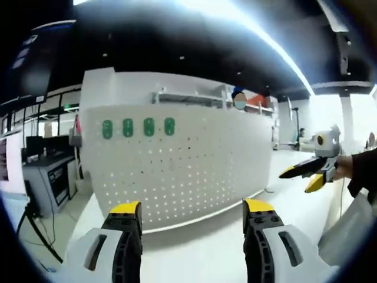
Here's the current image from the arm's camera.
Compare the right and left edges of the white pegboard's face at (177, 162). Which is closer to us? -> left
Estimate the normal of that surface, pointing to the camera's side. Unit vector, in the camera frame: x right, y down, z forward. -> [0.41, 0.06, -0.91]
